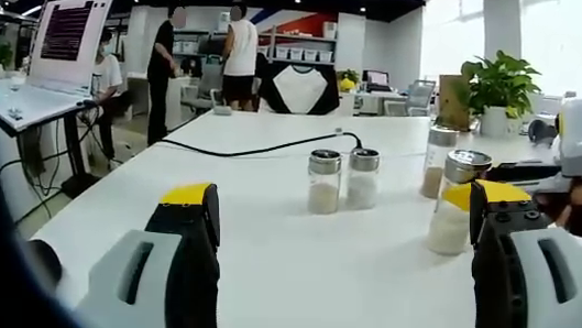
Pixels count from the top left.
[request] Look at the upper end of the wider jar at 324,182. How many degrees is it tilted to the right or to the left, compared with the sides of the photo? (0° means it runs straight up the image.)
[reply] To the right by 2°.
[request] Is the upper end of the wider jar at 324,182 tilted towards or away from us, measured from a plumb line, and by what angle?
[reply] Away from us by 2°.
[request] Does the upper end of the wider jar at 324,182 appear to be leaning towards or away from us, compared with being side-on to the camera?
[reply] Towards us.
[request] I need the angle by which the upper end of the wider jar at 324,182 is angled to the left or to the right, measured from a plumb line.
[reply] To the left by 1°.
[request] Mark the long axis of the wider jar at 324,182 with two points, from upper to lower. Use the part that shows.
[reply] 325,149 and 323,214
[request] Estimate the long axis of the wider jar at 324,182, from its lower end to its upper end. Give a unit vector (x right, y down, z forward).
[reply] [0.02, -0.94, -0.35]
